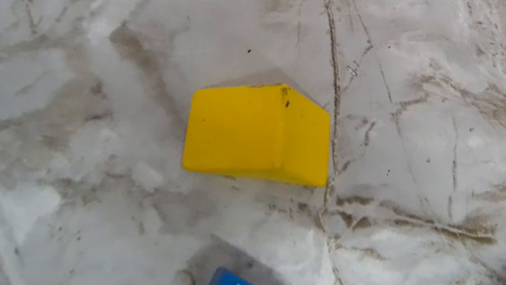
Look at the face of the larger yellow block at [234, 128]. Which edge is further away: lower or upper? Upper
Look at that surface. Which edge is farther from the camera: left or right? Left
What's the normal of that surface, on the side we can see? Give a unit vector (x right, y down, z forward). [-0.53, -0.20, -0.82]
